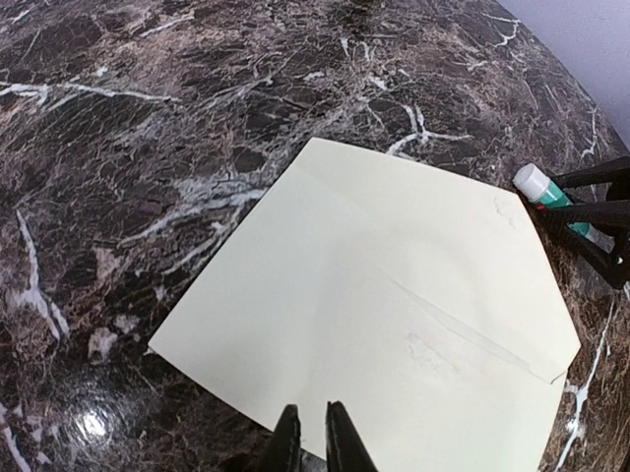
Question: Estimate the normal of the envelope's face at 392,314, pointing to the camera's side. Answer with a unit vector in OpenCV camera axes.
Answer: [0.25, -0.36, -0.90]

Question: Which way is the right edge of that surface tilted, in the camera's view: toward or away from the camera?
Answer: away

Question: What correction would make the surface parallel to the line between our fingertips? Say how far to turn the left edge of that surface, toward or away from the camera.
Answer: turn it away from the camera by 14 degrees

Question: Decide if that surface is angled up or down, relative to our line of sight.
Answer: up

